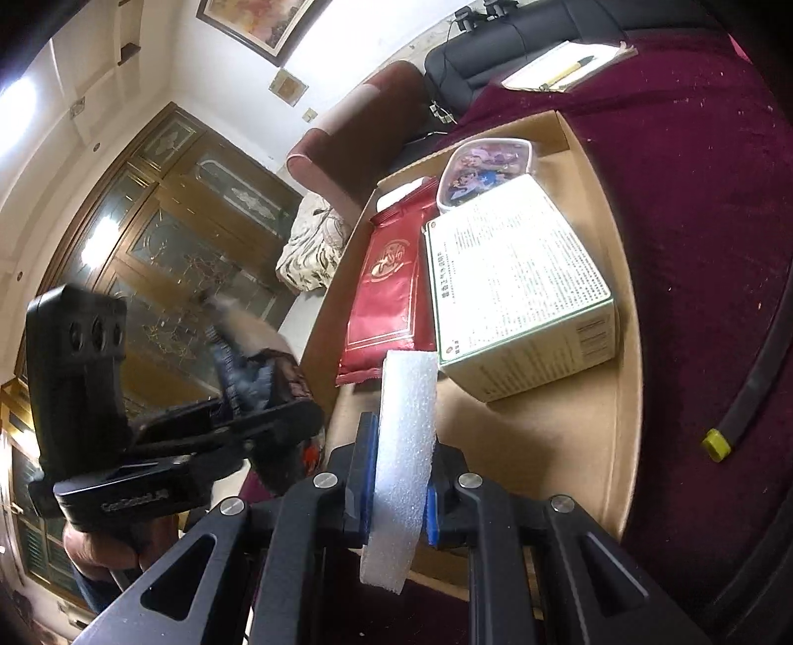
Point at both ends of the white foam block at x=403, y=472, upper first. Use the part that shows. x=415, y=350 and x=388, y=592
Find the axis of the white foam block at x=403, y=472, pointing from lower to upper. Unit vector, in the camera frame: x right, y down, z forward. x=0.10, y=-0.97, z=0.23
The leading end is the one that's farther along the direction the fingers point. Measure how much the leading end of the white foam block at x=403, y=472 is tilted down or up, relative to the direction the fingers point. Up by 66 degrees.
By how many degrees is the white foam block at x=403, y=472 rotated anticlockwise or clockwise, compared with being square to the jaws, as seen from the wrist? Clockwise by 6 degrees.
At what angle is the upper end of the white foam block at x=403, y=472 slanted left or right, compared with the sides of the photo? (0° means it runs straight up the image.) Right by 6 degrees.
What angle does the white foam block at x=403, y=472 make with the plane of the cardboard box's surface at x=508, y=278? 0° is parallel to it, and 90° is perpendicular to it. 18 degrees.
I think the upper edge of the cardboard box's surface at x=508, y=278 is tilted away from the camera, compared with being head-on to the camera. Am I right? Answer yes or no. Yes.
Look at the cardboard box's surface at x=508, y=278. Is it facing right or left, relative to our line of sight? Left.
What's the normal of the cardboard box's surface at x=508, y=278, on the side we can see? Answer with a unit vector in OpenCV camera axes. x=-0.59, y=-0.52, z=-0.62
